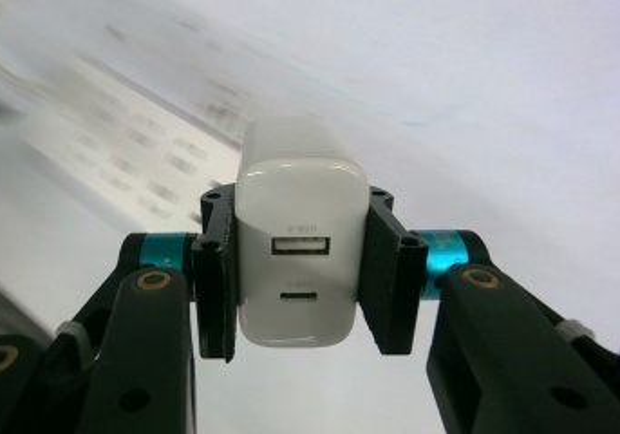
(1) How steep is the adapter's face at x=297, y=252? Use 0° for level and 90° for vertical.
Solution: 32°
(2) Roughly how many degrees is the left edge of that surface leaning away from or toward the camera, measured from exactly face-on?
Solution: 6° toward the camera
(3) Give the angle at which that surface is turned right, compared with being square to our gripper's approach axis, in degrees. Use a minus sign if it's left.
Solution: 0
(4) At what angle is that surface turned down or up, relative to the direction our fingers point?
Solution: 2° down
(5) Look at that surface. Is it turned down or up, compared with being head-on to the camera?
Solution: down
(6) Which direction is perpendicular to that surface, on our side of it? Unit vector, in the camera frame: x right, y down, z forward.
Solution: [0.13, 0.34, -0.93]
